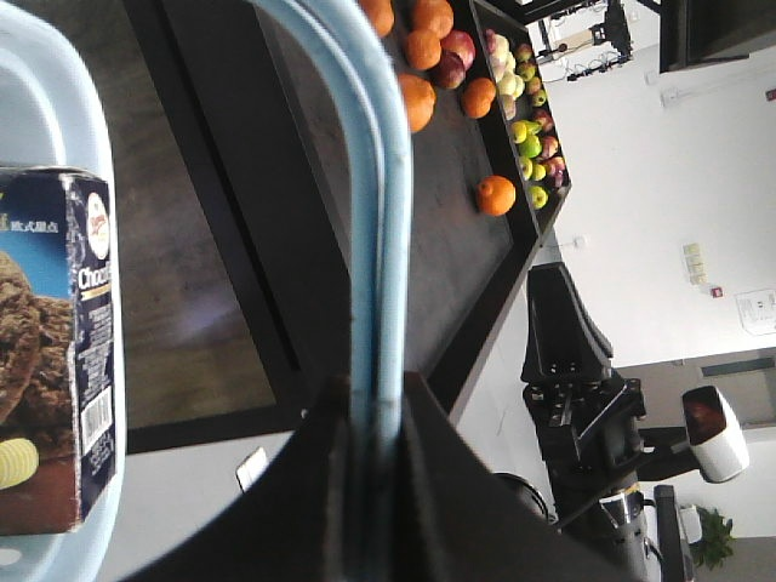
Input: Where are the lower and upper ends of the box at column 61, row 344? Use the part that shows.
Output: column 64, row 531 and column 58, row 168
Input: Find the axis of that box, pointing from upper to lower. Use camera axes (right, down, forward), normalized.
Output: x=-0.03, y=0.99, z=0.12
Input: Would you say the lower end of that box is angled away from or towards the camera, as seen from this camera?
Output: away
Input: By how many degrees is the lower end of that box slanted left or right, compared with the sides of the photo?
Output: right by 1°
